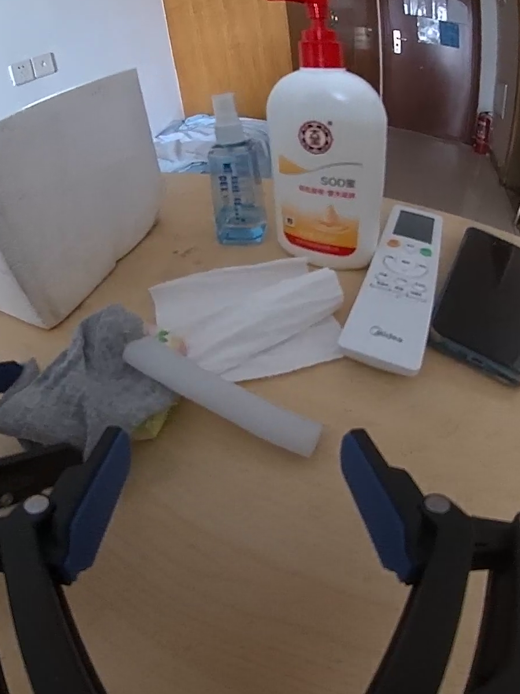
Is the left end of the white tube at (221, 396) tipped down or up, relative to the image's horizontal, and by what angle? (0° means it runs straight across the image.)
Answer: 29° up
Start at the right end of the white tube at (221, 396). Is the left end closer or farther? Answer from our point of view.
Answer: Farther
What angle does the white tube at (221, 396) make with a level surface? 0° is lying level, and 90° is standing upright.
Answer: 13°
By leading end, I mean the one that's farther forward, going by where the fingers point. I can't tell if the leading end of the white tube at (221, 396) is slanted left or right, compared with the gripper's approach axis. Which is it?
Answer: Left
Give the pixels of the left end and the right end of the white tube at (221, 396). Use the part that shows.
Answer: (127, 343) and (315, 446)
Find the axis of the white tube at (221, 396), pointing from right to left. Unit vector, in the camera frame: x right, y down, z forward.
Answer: x=-0.88, y=-0.44, z=0.16
